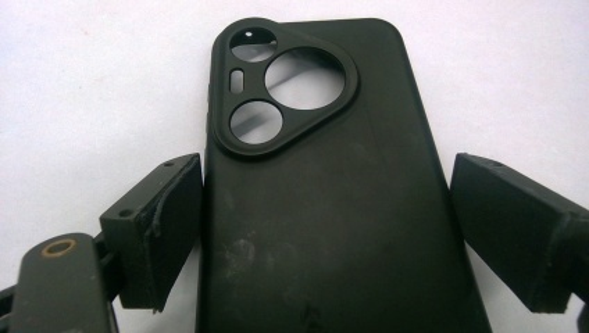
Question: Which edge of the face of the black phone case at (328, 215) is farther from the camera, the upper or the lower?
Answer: the upper edge

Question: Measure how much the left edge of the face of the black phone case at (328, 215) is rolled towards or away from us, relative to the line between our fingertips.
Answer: away from us by 1 deg

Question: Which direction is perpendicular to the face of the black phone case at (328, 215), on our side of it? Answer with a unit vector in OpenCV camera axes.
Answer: x=-0.01, y=-0.40, z=-0.92

